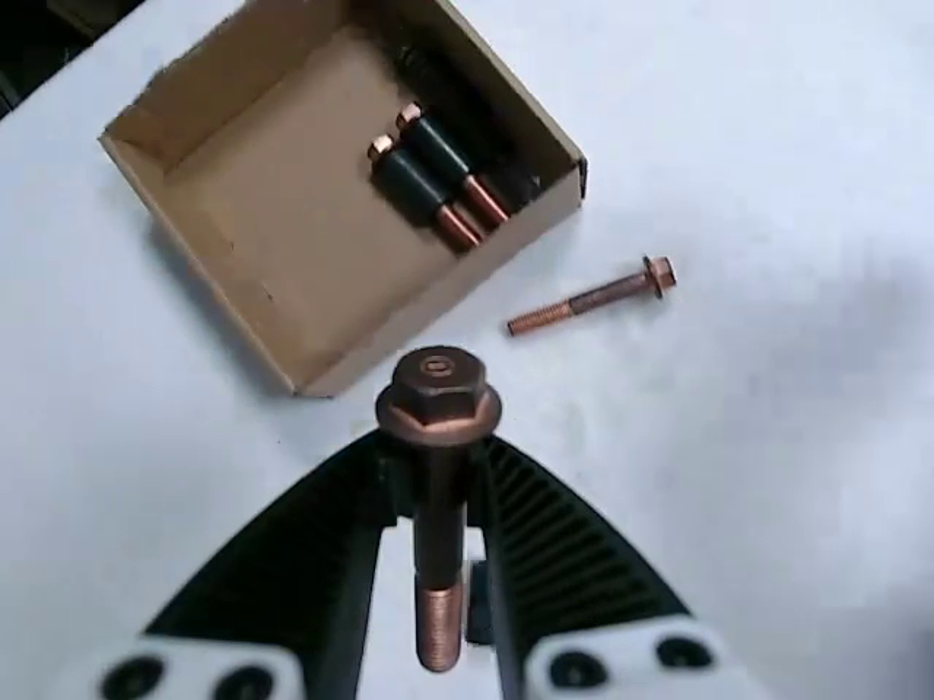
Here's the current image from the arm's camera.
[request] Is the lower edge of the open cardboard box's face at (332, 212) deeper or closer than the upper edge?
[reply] closer
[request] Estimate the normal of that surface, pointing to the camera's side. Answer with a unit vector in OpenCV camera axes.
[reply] (-0.17, -0.10, -0.98)
